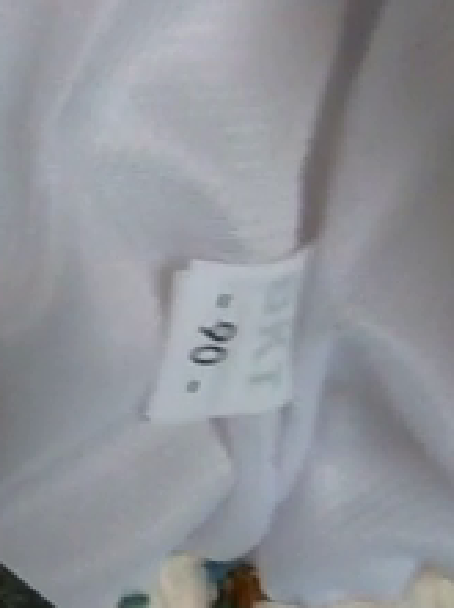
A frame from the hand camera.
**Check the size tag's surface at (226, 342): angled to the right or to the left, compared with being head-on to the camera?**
to the right

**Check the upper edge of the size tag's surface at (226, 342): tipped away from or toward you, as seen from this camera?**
toward me

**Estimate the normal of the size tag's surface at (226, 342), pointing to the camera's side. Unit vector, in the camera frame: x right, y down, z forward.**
x=0.59, y=0.43, z=-0.69

